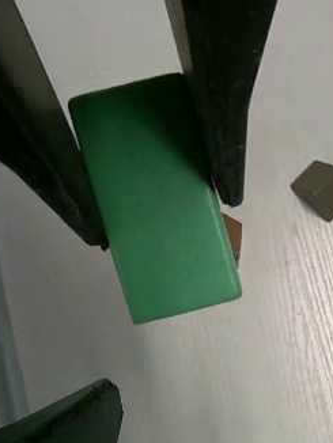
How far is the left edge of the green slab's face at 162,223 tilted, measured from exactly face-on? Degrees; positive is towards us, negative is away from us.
-8
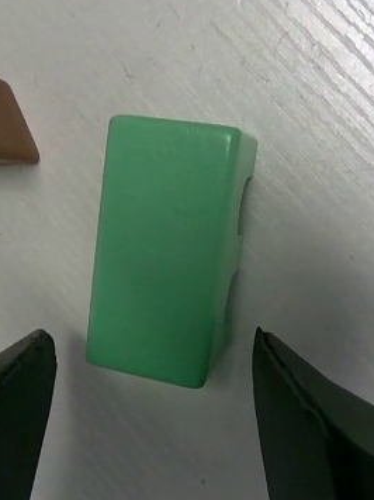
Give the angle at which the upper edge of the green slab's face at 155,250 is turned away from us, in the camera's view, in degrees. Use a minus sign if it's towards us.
-4
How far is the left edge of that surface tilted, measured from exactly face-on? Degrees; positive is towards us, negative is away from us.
-17
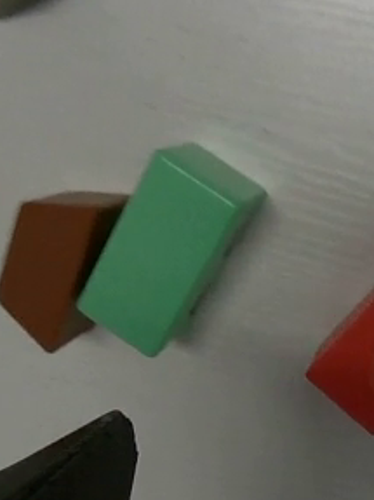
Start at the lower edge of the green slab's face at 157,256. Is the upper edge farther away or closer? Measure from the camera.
Closer
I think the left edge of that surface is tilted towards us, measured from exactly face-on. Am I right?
No
